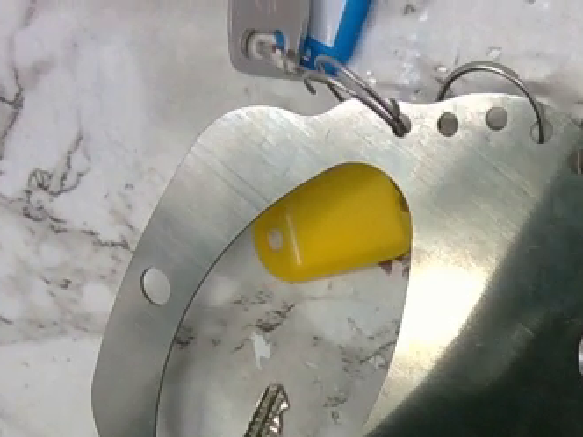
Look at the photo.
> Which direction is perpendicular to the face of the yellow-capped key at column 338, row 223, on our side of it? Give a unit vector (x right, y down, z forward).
[-0.53, 0.24, -0.81]
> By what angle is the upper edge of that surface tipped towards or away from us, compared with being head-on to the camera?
towards us by 16 deg
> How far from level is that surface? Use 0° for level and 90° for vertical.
13 deg
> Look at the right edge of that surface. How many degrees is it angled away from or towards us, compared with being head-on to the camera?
towards us by 30 deg
